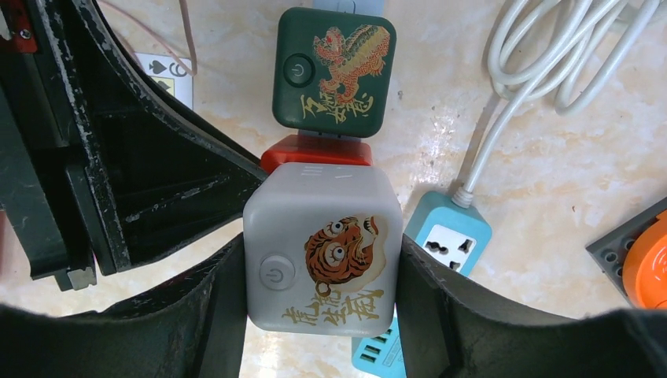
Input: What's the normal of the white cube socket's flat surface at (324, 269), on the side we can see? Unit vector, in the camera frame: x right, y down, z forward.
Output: [0.01, 0.23, -0.97]
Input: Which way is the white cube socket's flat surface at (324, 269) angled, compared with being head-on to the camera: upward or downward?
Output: downward
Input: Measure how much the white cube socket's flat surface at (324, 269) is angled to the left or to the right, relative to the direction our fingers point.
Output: 0 degrees
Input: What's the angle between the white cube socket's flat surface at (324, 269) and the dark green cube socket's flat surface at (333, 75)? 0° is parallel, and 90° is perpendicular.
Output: 6 degrees
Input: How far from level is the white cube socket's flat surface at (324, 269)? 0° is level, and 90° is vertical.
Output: 6 degrees
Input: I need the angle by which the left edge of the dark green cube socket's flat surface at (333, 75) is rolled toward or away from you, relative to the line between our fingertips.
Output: 5 degrees away from me
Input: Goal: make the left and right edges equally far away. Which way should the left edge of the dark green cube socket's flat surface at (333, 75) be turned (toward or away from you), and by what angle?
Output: turn it 4 degrees toward me
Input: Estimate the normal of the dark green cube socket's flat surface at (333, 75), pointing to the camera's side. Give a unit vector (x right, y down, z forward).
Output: [-0.07, 0.29, -0.95]
